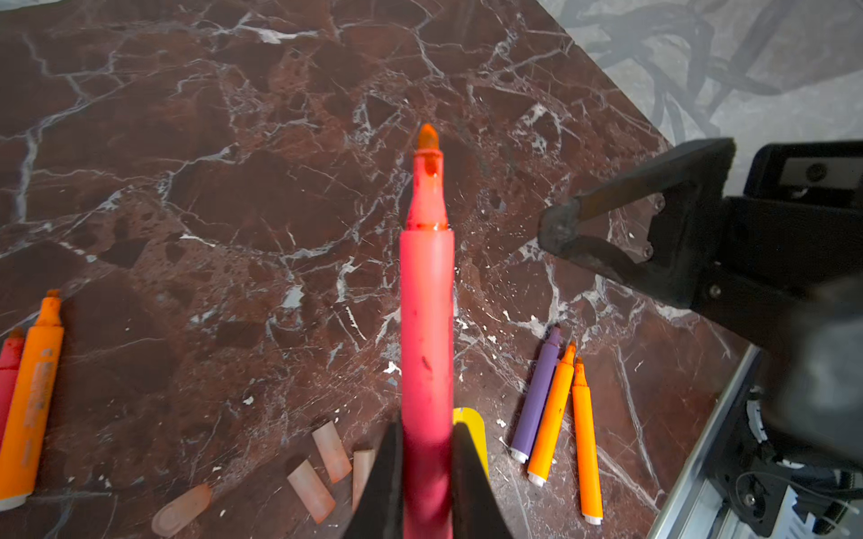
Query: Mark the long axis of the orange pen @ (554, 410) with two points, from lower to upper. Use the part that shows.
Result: (535, 484) and (572, 343)
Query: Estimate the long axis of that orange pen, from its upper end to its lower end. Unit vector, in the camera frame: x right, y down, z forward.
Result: [-0.45, 0.79, -0.43]
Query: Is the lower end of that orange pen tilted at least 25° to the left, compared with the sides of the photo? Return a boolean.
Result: False
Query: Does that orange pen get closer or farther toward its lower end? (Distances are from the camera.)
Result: Closer.
